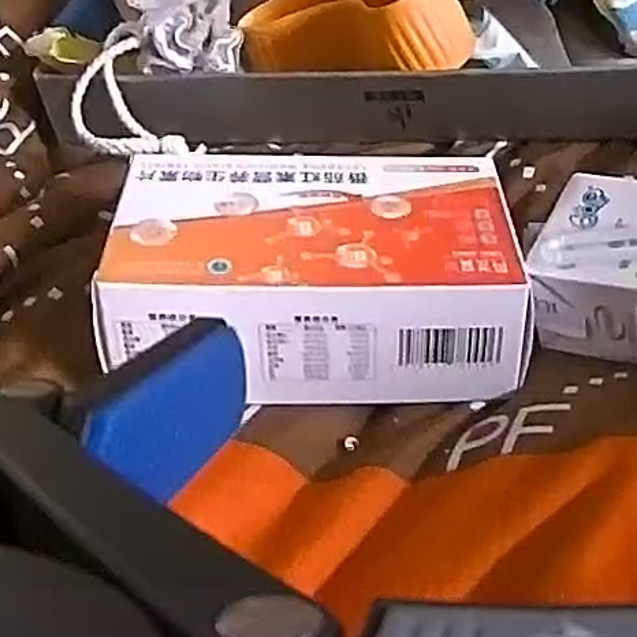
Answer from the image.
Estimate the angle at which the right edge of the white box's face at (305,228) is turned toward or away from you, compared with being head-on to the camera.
1° toward.
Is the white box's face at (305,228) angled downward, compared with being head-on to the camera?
No.
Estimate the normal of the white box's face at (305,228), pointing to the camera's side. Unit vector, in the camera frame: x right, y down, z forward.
x=-0.02, y=-0.77, z=-0.64
